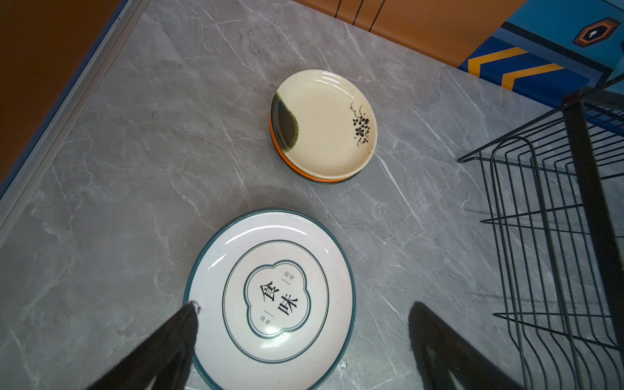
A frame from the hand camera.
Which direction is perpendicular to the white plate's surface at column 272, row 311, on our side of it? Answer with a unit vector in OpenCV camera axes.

x=0.23, y=-0.24, z=-0.94

